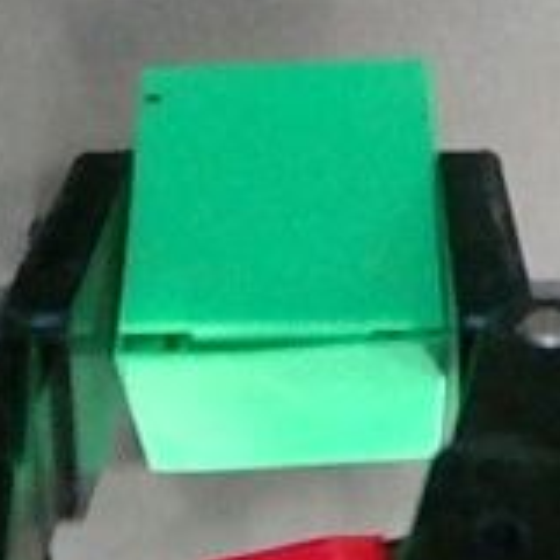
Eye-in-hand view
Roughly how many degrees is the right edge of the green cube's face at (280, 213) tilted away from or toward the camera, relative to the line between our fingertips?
0°
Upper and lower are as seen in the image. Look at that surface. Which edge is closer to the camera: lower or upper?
the lower edge
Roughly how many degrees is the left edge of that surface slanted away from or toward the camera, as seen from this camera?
5° away from the camera
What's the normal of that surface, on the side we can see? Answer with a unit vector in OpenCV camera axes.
x=-0.07, y=-0.52, z=-0.85
